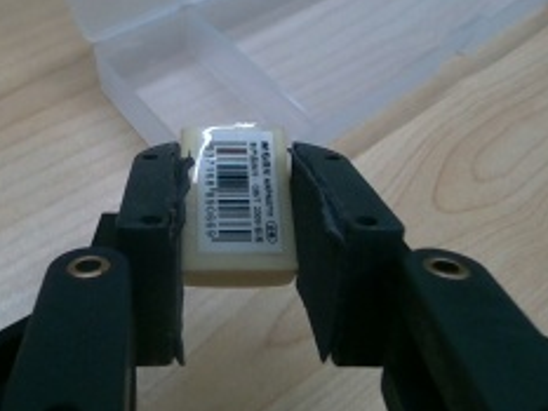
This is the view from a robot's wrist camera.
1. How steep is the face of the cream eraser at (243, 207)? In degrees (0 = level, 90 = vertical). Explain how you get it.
Normal (right, down, forward): x=0.18, y=-0.45, z=-0.87
Up: x=0.19, y=-0.51, z=-0.84
Result: 4 degrees
